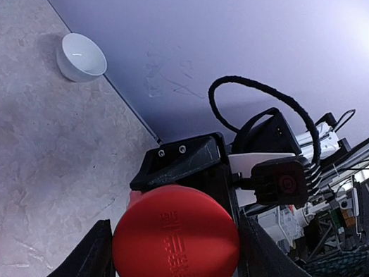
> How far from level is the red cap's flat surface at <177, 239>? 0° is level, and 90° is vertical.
52°.
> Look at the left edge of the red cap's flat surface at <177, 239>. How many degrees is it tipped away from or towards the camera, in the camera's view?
Towards by 2°.
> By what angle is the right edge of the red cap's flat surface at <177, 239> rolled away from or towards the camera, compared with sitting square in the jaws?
Away by 2°.
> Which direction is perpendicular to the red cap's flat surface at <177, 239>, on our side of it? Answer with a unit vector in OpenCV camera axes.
(0.07, -0.24, -0.97)
